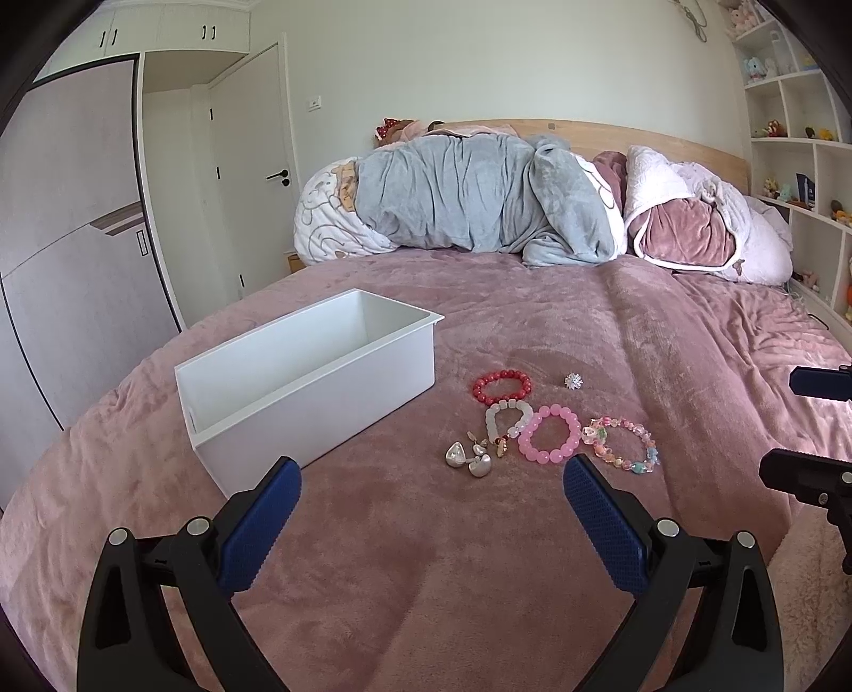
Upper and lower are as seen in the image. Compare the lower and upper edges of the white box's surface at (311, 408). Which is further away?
Lower

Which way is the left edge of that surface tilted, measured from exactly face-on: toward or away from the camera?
Toward

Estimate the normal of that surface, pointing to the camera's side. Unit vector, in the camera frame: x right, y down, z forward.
x=0.72, y=0.37, z=-0.59

